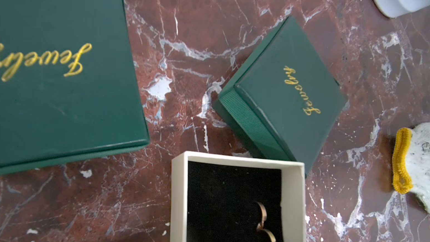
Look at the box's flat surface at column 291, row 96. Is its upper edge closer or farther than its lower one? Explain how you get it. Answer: Normal (right, down, forward): x=0.56, y=-0.26, z=-0.79
Result: farther
